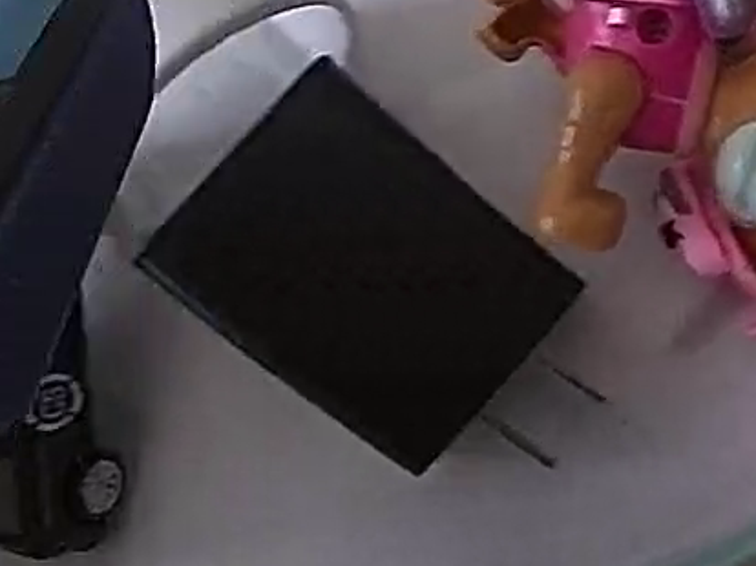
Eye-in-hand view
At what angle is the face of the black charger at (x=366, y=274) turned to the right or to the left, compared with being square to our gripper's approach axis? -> 5° right
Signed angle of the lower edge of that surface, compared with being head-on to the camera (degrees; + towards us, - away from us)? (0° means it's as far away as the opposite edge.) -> -4
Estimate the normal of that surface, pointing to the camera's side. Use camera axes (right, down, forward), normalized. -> (-0.02, 0.07, -1.00)
